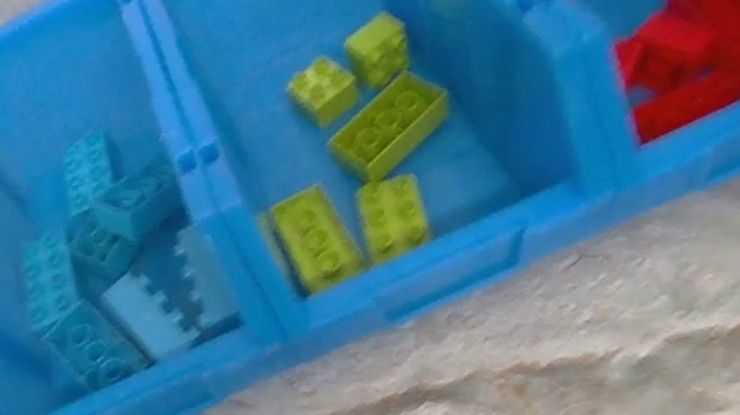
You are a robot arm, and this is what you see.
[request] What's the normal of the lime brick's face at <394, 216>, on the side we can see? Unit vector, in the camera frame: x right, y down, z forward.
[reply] [-0.20, -0.55, -0.81]
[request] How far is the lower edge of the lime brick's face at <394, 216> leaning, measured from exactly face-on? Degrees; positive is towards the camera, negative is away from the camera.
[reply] 33
